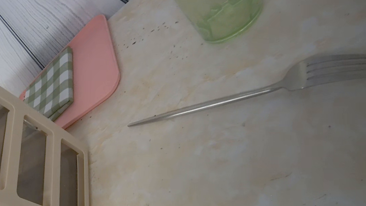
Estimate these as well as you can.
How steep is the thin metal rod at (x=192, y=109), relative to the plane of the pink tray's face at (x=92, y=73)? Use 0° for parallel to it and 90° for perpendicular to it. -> 0°.
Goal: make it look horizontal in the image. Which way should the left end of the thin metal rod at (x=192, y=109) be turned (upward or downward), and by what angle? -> Turn it up by 14°.
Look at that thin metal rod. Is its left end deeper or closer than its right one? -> Deeper.
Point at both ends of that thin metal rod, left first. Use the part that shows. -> (x=127, y=125) and (x=282, y=86)
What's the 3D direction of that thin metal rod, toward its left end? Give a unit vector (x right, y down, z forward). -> (-0.93, 0.21, 0.31)
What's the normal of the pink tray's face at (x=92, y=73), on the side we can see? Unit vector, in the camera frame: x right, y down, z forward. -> (-0.36, -0.47, -0.81)
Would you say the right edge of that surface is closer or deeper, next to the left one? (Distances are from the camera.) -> Closer.
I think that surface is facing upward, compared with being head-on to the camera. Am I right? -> Yep.
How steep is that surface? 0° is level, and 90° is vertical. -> 1°.
